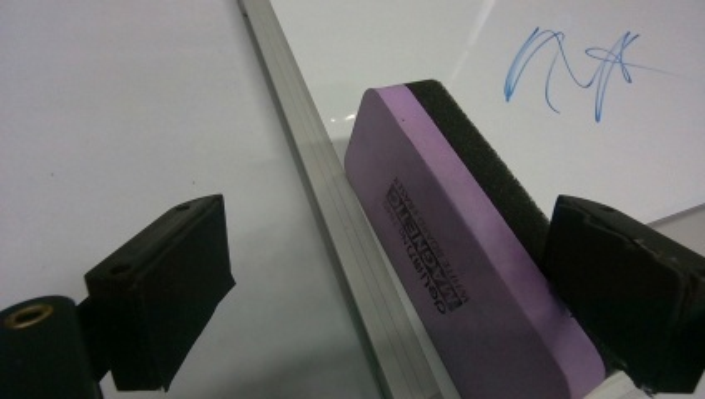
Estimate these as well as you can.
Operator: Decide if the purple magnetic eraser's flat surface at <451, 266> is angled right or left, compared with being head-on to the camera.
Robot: left
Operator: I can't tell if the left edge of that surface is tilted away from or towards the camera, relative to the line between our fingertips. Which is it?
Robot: away from the camera
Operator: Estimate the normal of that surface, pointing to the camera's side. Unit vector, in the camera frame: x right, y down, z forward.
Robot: (-0.85, 0.23, -0.47)
